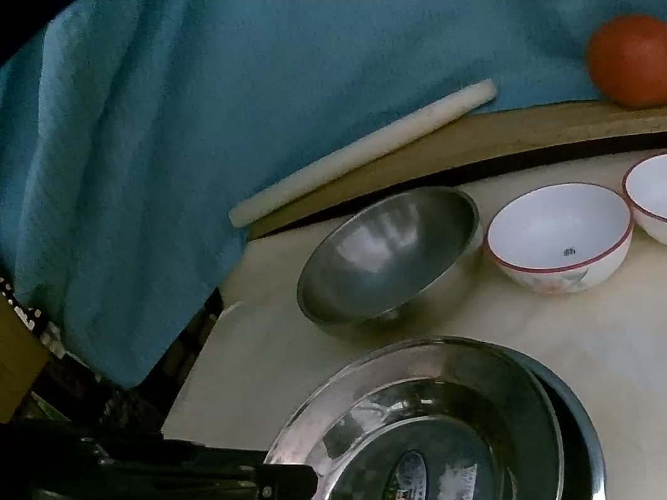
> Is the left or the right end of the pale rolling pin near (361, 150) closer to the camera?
Right.
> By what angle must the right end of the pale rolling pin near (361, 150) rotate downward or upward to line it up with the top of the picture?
Turn it down by 26°.
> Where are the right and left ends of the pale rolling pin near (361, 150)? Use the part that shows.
(499, 93) and (233, 225)
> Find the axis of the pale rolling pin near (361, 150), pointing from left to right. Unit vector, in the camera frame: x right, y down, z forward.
(0.84, -0.42, -0.34)
